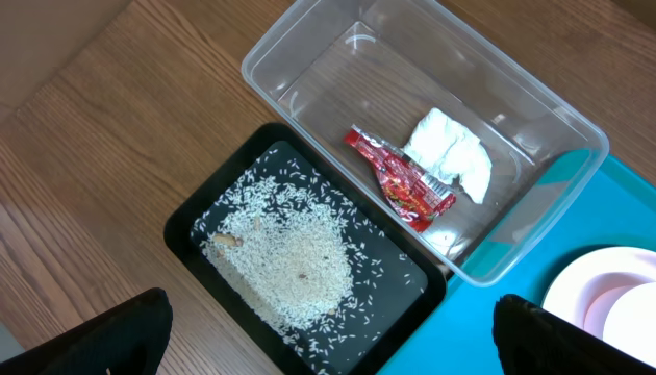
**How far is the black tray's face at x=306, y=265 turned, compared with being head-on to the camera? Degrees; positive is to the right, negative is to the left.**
-8

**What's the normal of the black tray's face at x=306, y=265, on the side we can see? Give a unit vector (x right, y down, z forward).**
x=-0.08, y=-0.15, z=-0.99

